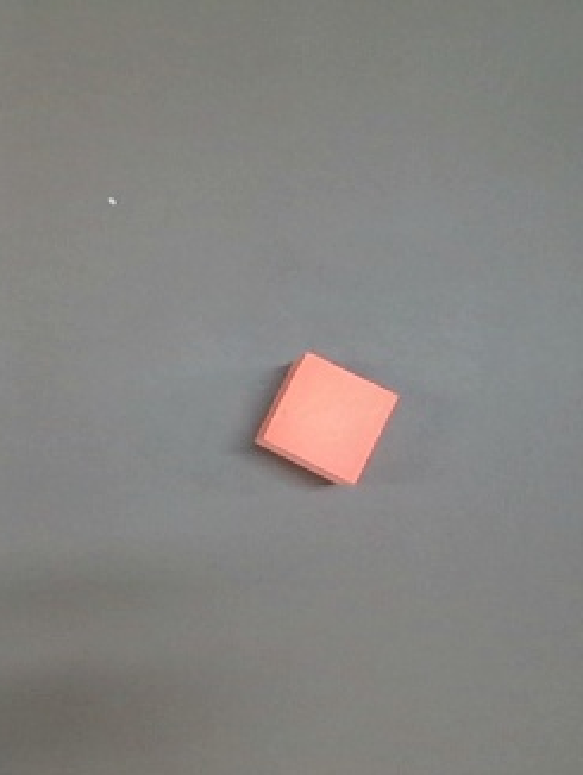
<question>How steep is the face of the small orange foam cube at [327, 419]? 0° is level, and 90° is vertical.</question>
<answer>4°</answer>
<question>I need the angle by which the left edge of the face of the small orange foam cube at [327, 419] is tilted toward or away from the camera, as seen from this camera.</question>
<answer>6° toward the camera</answer>
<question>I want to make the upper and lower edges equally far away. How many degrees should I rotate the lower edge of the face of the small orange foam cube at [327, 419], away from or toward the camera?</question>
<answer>turn it 1° away from the camera</answer>
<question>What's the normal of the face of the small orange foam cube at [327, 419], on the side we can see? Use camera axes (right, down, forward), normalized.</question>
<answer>[0.06, -0.05, -1.00]</answer>
